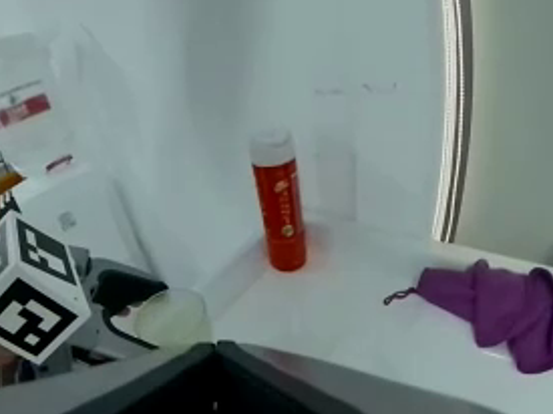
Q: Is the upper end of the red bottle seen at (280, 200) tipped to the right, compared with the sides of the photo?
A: no
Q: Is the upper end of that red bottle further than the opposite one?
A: no
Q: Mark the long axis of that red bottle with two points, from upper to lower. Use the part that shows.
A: (269, 130) and (289, 270)
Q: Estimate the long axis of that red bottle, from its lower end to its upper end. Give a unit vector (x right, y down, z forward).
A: x=-0.13, y=-0.86, z=-0.49
